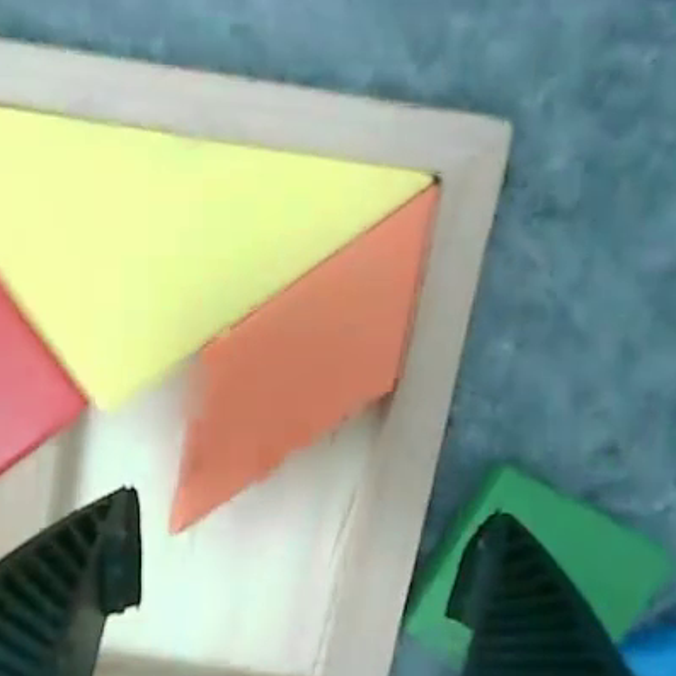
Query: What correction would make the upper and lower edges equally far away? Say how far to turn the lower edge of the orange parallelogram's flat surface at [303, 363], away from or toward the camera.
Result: Turn it 7 degrees toward the camera
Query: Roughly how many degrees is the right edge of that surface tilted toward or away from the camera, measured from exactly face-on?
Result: 7 degrees away from the camera
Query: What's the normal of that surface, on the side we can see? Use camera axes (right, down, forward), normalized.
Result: (0.17, 0.10, -0.98)
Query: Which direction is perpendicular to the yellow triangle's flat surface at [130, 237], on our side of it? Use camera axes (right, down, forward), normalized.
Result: (0.16, 0.07, -0.98)
